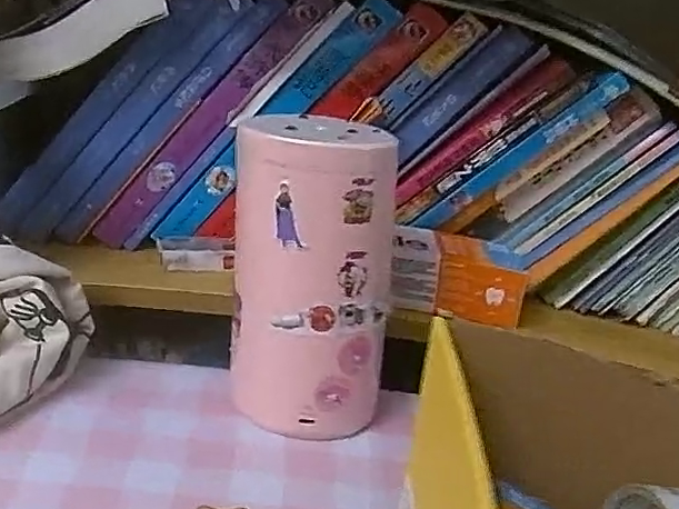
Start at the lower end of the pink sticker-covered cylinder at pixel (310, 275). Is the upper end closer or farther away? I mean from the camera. closer
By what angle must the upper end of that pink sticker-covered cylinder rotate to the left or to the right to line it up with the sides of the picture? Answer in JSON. {"turn": "left", "degrees": 4}
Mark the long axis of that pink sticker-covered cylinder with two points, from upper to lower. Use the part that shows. (318, 113) and (295, 438)
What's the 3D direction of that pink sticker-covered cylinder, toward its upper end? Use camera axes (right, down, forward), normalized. [0.11, -0.95, -0.28]
